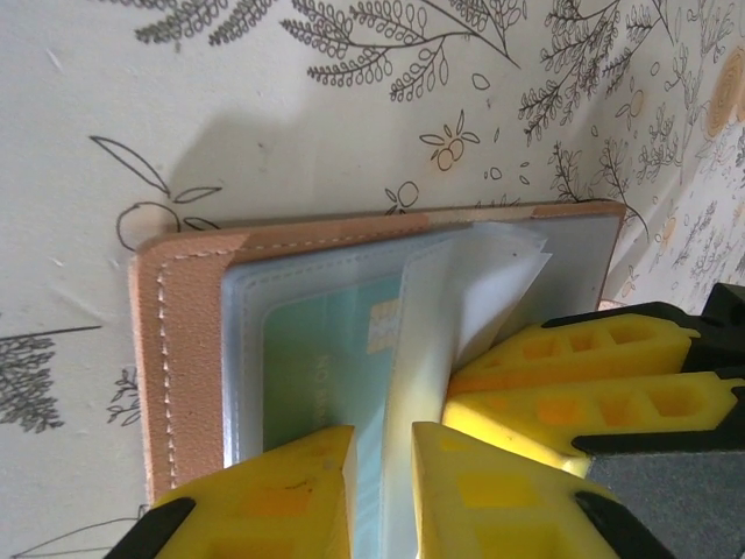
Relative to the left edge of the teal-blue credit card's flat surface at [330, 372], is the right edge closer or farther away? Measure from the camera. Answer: Farther away.
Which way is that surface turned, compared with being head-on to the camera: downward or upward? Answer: Down.
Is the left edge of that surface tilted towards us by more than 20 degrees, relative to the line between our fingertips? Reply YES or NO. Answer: YES
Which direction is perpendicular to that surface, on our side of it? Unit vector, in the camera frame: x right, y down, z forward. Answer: [0.65, 0.25, -0.72]
